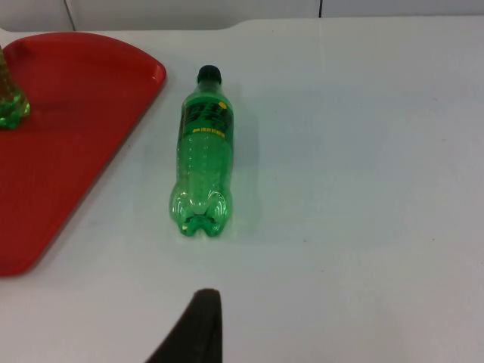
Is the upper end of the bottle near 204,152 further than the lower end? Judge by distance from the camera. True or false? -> True
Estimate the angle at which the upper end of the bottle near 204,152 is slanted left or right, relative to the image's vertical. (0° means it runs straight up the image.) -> Right by 4°
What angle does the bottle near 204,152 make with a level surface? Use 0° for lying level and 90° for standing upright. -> 6°
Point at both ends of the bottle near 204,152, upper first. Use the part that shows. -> 210,65 and 197,236
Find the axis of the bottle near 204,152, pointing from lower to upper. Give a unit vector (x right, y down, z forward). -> [0.02, -0.82, 0.57]
